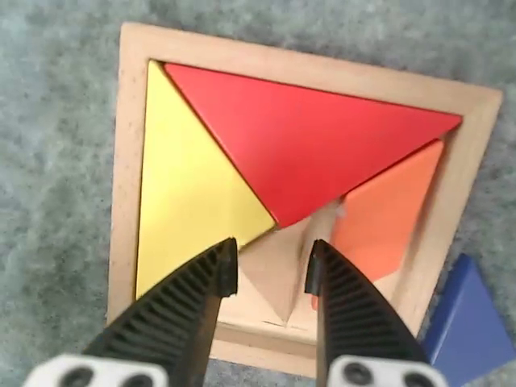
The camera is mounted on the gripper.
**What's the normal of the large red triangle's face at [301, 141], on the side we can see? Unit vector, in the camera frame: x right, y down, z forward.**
x=-0.14, y=0.28, z=-0.95

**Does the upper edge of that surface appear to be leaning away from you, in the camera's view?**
no

